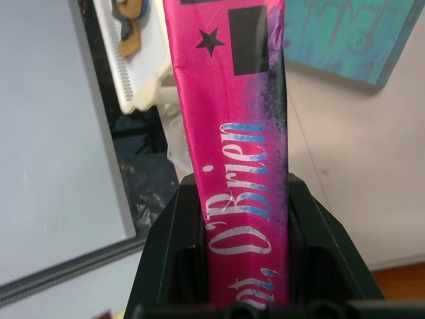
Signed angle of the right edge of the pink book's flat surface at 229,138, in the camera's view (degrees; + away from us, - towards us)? 0
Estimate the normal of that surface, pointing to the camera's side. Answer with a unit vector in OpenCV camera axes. [-0.06, 0.16, -0.99]
